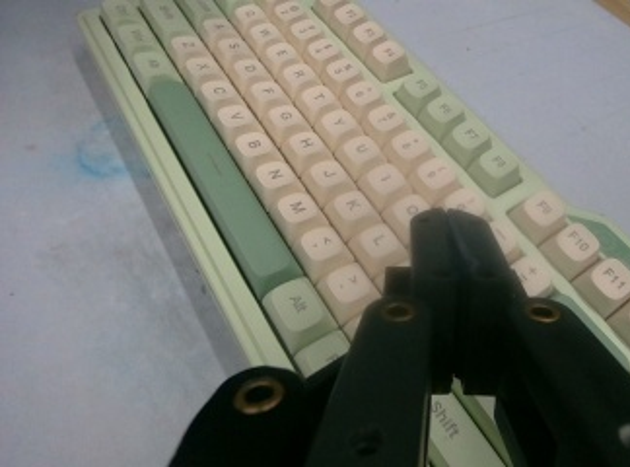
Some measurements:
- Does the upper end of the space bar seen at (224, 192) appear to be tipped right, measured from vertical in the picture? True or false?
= false
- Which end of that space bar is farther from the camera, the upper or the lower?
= the upper end
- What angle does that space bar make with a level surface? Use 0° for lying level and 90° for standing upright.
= 0 degrees
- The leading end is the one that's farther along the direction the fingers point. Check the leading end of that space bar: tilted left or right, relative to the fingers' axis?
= left
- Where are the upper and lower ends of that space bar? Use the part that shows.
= (160, 82) and (281, 287)
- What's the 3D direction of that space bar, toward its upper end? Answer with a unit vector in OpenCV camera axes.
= x=-0.48, y=-0.72, z=0.50
